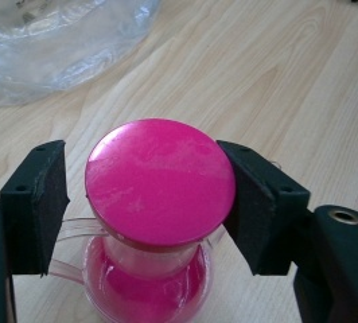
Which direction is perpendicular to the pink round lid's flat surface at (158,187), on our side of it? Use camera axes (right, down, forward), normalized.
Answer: (0.18, -0.55, -0.82)
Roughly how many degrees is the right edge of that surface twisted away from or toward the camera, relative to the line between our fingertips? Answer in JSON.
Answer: {"direction": "none", "degrees": 0}
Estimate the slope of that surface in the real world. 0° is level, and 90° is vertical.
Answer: 5°
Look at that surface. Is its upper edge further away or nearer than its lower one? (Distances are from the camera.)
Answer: Further away
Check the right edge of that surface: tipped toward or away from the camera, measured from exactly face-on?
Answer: Away
